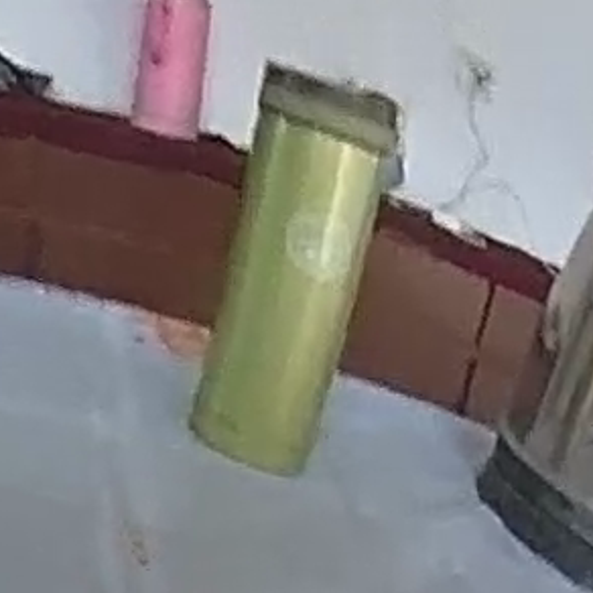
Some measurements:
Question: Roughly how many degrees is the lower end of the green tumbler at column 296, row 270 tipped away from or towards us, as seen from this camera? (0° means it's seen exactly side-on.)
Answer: Away by 8°.

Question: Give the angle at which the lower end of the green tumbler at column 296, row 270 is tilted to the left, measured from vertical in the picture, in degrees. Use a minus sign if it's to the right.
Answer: 14

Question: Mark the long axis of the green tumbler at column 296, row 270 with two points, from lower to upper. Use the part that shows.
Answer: column 244, row 464 and column 338, row 77

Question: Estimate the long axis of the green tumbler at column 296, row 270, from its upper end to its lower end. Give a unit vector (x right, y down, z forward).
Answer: (-0.30, 0.94, 0.16)

